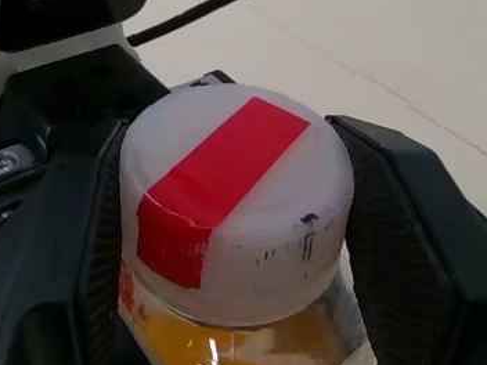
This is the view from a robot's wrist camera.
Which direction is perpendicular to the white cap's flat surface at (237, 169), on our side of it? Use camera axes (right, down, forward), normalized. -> (0.08, -0.66, -0.75)
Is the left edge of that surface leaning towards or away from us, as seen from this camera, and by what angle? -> 5 degrees towards us
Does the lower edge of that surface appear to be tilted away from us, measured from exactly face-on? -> No
